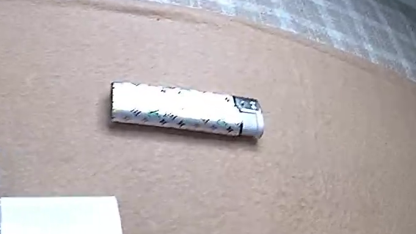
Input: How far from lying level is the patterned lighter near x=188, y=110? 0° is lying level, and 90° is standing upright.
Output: 0°
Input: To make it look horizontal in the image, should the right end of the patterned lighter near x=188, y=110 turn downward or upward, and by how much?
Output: turn it 8° upward
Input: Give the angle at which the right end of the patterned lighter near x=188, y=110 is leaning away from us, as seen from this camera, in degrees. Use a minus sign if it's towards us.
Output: 13
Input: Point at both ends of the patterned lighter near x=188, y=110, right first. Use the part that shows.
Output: x=264, y=122 and x=110, y=100
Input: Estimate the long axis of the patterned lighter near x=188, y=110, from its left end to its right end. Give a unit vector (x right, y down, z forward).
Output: (0.96, 0.12, 0.27)
